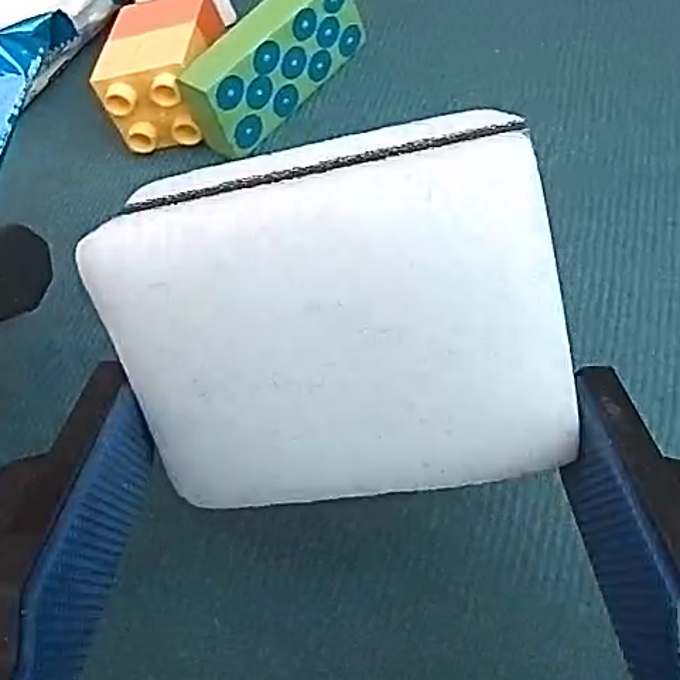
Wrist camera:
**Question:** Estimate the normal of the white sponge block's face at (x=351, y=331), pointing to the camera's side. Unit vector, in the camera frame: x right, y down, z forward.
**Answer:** x=-0.12, y=0.34, z=-0.93

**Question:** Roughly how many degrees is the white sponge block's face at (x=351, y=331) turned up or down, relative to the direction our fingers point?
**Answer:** 7° up.

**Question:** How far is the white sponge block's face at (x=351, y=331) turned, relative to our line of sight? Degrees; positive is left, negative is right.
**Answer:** 7

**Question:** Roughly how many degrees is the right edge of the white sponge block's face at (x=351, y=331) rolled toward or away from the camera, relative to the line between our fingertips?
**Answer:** 6° toward.

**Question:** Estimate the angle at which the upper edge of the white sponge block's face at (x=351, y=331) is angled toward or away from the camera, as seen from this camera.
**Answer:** 19° toward.

